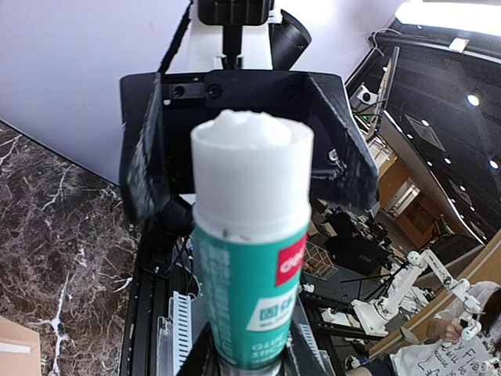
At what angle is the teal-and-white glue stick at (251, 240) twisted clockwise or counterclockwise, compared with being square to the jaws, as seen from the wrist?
0 degrees
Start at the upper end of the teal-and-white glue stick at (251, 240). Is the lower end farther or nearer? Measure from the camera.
Farther
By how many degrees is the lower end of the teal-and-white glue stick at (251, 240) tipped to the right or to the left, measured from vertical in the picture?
Right by 1 degree
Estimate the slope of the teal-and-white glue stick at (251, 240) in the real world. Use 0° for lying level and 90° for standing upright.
53 degrees
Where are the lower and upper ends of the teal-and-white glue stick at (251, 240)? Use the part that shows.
(252, 369) and (248, 110)
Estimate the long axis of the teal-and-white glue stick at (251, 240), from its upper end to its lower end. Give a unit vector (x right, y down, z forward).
(0.02, 0.92, 0.39)
